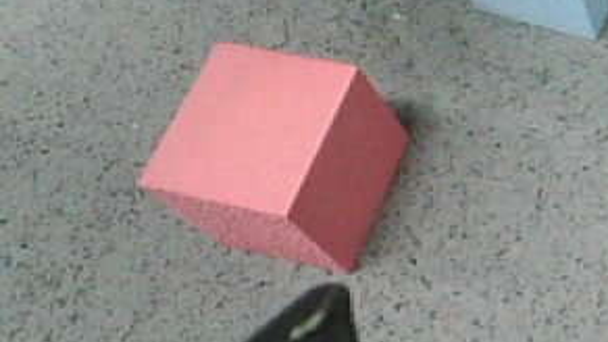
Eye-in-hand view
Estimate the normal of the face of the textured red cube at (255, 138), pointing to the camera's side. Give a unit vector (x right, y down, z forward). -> [-0.39, -0.42, -0.82]
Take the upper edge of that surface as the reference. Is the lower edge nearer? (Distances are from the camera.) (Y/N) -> Y
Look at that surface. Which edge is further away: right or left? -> the left edge
